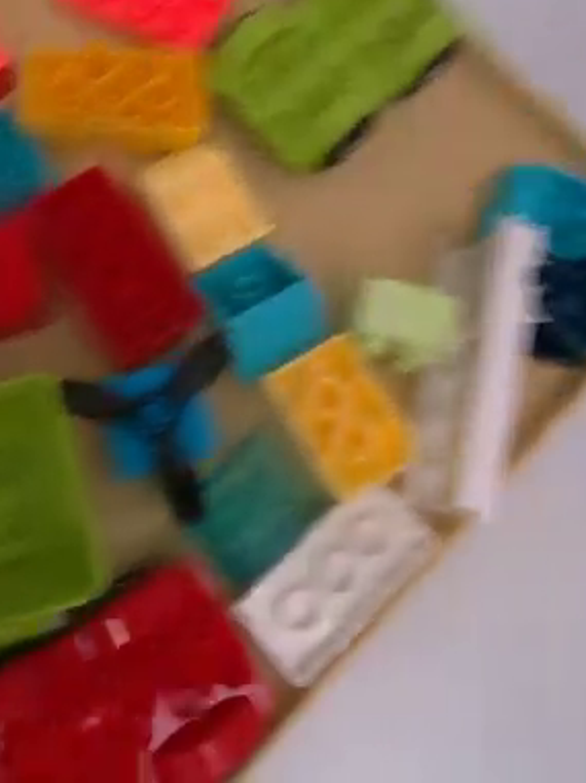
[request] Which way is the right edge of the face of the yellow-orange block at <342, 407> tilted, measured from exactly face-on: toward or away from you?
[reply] away from me
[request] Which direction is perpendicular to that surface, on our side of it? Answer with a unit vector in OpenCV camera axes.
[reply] [0.21, -0.12, -0.97]
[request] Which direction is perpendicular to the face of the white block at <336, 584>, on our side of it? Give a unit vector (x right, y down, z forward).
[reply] [0.24, -0.11, -0.96]
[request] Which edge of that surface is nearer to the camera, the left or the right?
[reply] the left edge
